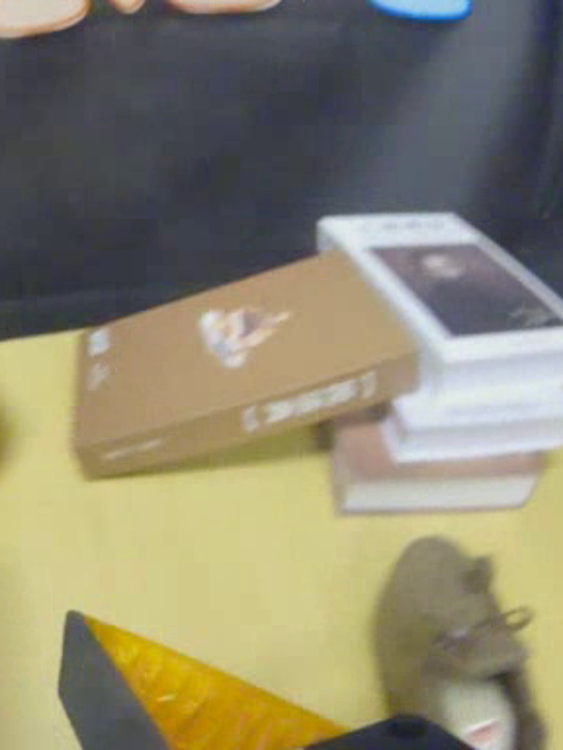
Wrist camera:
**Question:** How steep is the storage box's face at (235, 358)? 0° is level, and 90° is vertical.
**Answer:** 18 deg.

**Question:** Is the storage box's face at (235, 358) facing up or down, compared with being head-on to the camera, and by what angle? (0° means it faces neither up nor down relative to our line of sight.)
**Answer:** Up by 51 deg.

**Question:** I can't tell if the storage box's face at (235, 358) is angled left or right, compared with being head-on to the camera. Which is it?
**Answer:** Left.

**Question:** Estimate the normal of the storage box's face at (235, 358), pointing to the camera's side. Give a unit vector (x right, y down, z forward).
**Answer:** (-0.18, -0.74, -0.64)

